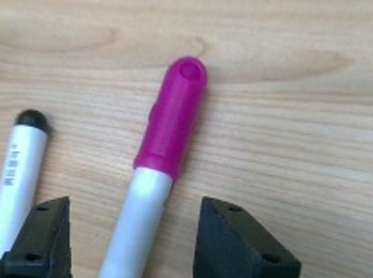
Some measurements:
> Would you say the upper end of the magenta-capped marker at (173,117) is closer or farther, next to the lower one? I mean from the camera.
farther
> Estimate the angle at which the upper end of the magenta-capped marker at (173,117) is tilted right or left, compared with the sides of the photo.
19 degrees right
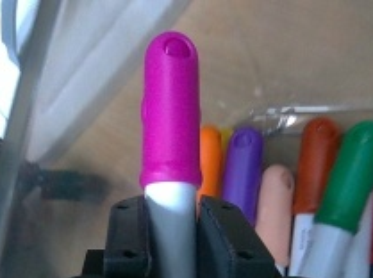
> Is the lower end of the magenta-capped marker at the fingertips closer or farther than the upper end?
closer
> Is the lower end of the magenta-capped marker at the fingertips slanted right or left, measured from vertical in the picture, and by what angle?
0 degrees
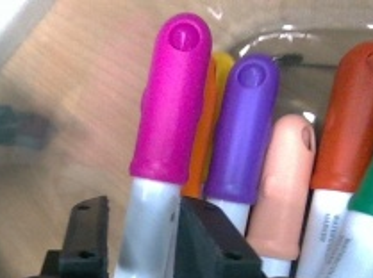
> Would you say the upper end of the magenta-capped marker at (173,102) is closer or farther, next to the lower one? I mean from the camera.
farther
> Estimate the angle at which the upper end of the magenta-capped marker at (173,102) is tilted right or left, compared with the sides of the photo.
9 degrees right
